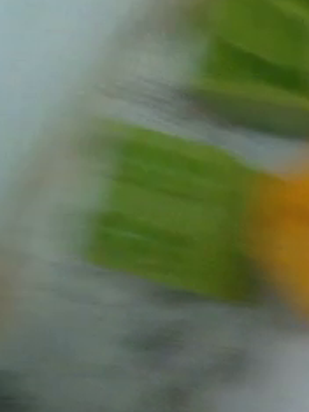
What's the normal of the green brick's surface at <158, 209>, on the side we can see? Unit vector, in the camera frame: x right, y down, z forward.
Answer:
(-0.61, -0.22, -0.76)
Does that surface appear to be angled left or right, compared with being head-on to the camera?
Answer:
left
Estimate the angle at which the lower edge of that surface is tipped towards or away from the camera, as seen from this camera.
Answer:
towards by 16 deg
